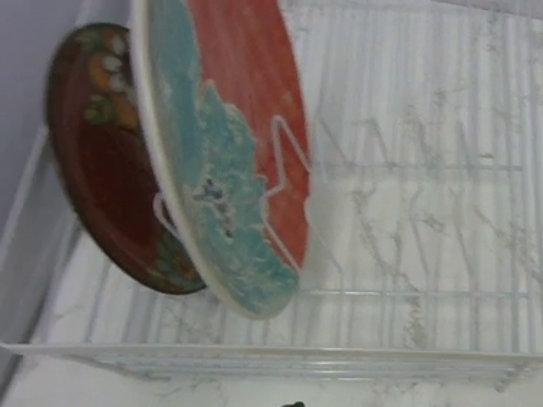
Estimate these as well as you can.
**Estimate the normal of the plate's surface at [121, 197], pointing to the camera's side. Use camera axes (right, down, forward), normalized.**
x=0.89, y=-0.29, z=-0.36

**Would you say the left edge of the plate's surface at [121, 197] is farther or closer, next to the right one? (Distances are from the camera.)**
Closer

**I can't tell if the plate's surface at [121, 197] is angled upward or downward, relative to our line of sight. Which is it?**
Upward

